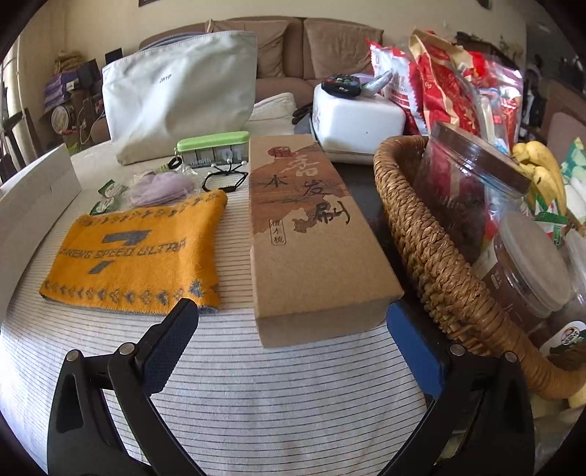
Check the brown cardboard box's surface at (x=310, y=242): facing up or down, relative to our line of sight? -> up
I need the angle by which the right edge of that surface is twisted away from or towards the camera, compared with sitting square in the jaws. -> 0 degrees
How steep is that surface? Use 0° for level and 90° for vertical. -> 1 degree
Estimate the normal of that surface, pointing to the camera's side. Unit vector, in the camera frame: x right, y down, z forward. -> [0.01, -0.69, -0.73]
